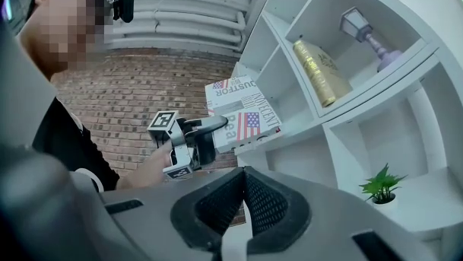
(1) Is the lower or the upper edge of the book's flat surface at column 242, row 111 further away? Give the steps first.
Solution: Normal (right, down, forward): [-0.17, -0.44, -0.88]
Result: upper
